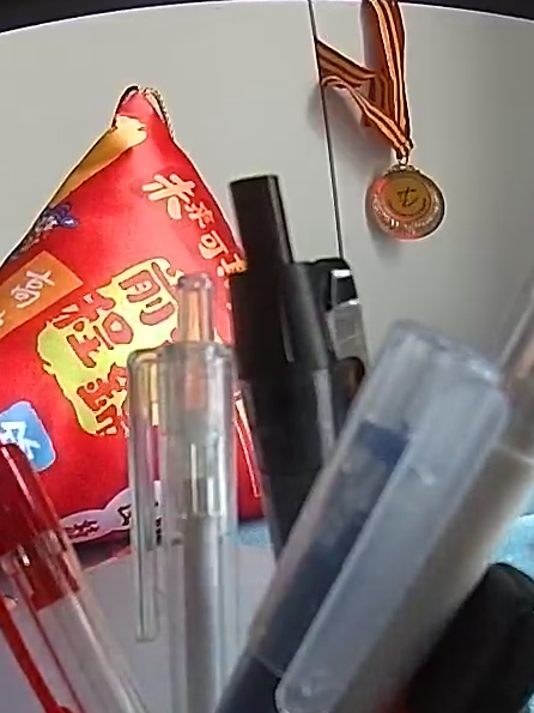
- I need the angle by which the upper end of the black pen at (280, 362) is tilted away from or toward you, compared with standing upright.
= away from me by 14 degrees
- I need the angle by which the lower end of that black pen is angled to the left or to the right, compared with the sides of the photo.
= to the right by 6 degrees
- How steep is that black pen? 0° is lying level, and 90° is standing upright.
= 76 degrees
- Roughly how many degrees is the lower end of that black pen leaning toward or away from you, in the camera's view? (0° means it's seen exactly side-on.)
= away from me by 2 degrees
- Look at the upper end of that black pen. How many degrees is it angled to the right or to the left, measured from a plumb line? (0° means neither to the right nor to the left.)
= to the left by 1 degree
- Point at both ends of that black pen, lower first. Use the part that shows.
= (298, 551) and (258, 176)
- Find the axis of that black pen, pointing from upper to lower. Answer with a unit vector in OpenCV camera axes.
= (0.10, 0.99, 0.02)
